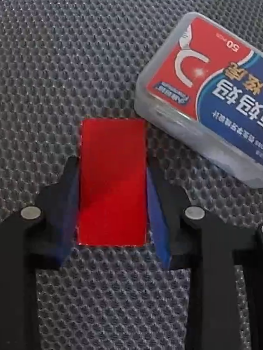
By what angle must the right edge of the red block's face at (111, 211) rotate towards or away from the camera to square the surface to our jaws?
Turn it away from the camera by 3 degrees.
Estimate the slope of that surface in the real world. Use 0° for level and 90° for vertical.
6 degrees.
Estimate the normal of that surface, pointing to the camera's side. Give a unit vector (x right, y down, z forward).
x=0.03, y=-0.02, z=-1.00
